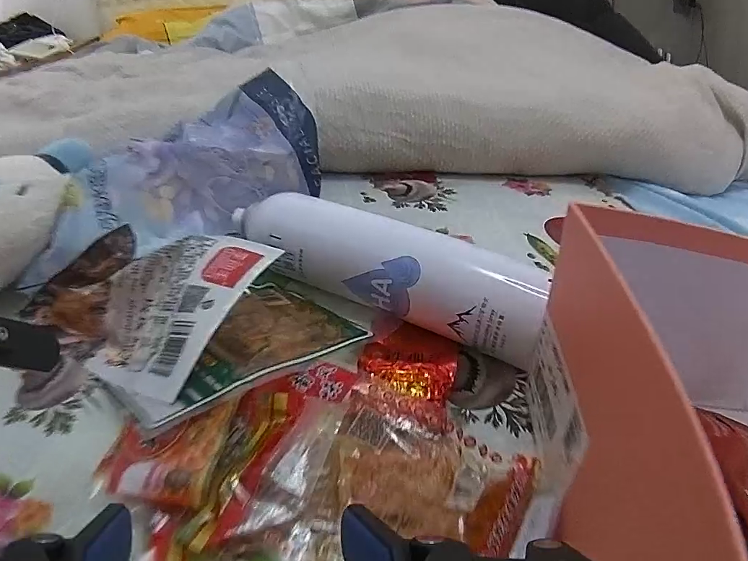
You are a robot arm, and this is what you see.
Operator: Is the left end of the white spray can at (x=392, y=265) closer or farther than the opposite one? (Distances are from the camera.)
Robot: farther
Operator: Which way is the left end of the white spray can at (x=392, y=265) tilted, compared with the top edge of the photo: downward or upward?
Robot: up
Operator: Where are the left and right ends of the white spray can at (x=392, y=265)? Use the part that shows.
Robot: (x=235, y=211) and (x=543, y=329)
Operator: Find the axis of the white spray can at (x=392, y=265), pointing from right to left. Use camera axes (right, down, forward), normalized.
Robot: (-0.86, -0.33, 0.39)
